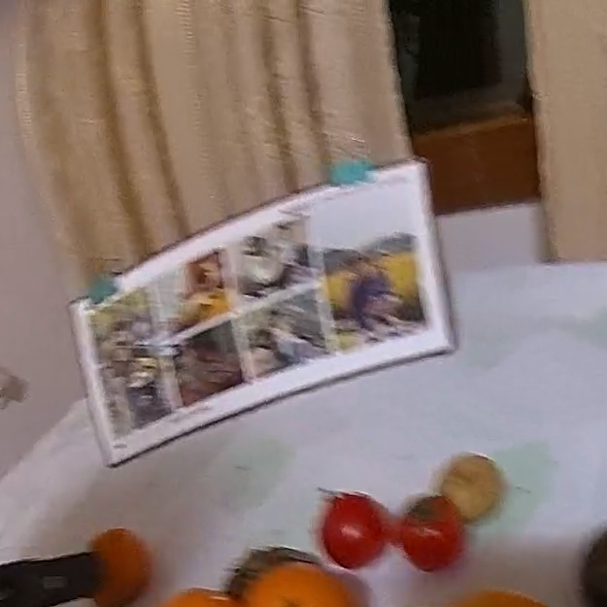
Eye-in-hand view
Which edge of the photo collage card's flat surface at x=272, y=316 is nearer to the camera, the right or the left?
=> Right.
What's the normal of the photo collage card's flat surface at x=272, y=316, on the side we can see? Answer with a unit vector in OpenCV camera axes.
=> x=-0.31, y=-0.03, z=-0.95
